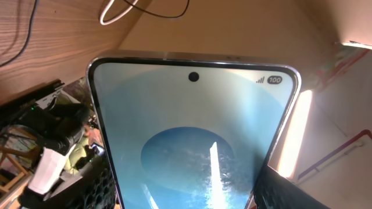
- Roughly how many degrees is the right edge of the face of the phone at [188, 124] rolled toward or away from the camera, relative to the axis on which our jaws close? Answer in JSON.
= {"direction": "toward", "degrees": 1}
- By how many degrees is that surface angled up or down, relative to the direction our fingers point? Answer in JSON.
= {"direction": "down", "degrees": 4}
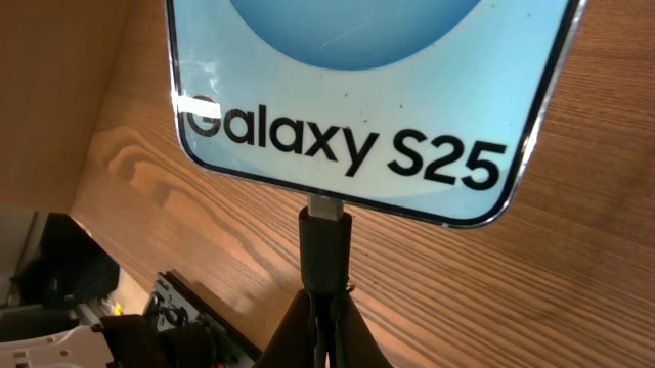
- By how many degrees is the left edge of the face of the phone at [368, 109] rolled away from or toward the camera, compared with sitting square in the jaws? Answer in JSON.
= {"direction": "away", "degrees": 19}
